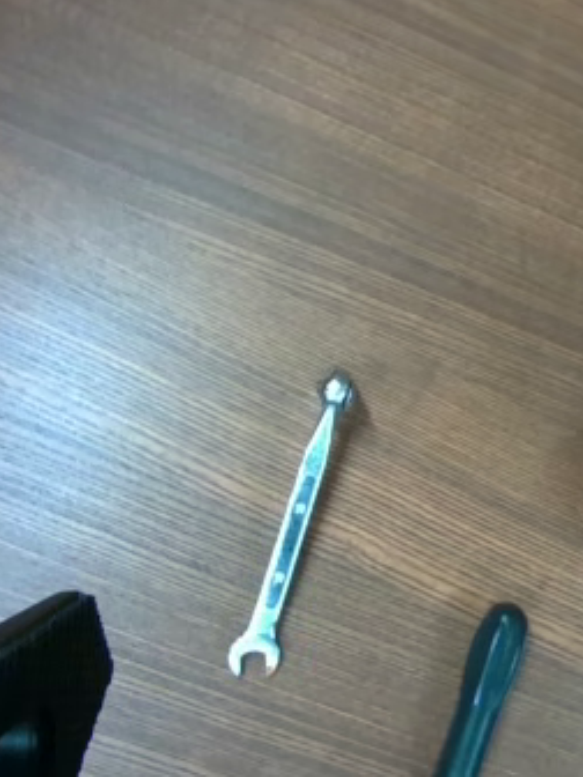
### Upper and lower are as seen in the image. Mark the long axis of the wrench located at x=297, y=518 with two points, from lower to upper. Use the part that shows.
x=246, y=678 and x=343, y=372

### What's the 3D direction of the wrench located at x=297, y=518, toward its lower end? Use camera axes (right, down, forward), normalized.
(-0.31, 0.92, -0.23)

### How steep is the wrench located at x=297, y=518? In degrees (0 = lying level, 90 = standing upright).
1 degree

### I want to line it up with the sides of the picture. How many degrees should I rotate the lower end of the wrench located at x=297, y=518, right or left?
turn it right by 18 degrees

